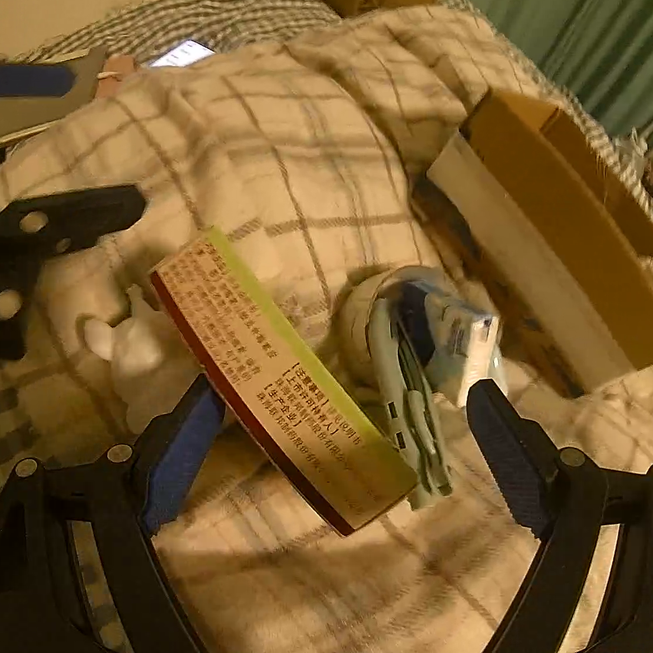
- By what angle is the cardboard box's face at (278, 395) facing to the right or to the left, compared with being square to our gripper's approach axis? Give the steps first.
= Normal (right, down, forward): [0.01, -0.16, -0.99]
Fingers: [0.05, -0.37, 0.93]
Result: Right by 4 degrees
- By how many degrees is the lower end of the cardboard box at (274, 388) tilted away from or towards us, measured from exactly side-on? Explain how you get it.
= Ends: lower (383, 514); upper (179, 249)
Axis, upper to lower (right, down, forward): [0.62, 0.78, -0.12]
Result: Towards by 5 degrees
